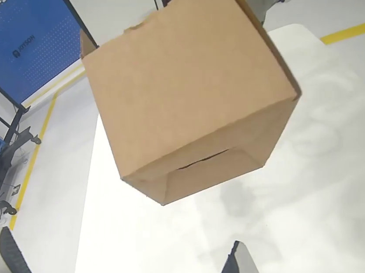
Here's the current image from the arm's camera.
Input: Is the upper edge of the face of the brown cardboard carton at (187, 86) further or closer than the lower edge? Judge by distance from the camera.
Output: further
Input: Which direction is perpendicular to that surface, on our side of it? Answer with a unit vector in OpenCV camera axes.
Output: (-0.18, -0.40, -0.90)
